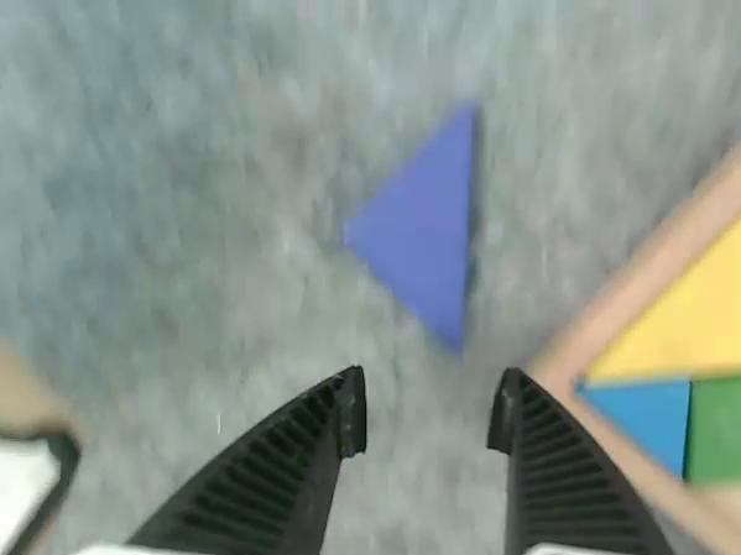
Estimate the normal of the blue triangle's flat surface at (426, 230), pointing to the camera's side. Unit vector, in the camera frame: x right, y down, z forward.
(-0.06, 0.25, -0.97)
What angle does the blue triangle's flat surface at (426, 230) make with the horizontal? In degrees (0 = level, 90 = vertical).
5°
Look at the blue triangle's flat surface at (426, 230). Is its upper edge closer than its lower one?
yep
